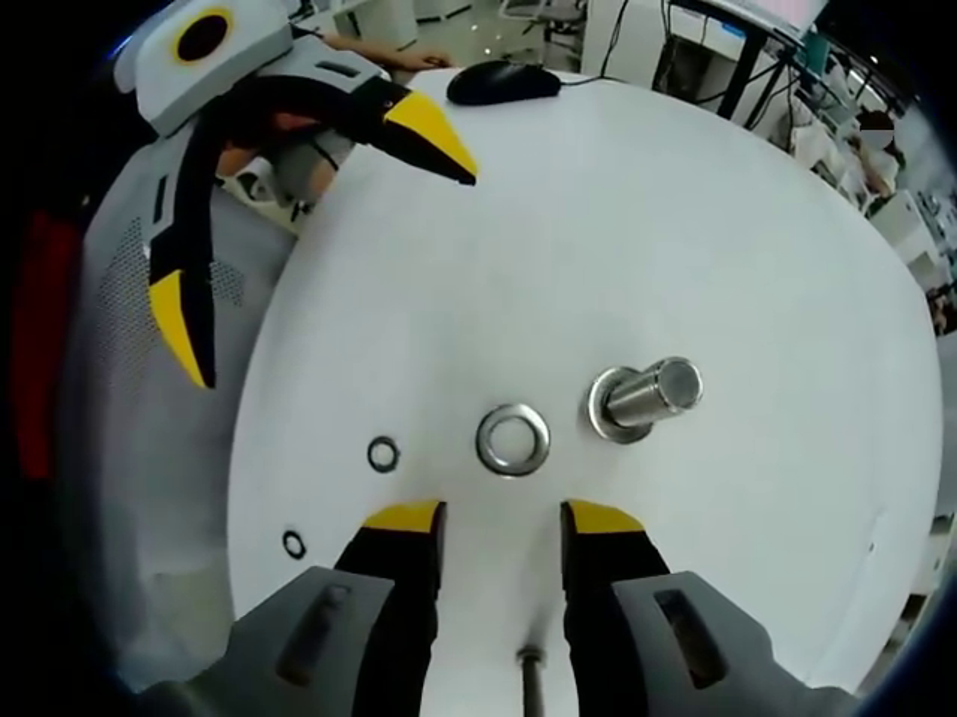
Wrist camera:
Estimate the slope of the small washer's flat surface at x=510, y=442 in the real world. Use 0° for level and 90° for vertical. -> 0°.
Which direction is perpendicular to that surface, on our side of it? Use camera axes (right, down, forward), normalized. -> (-0.10, -0.27, -0.96)
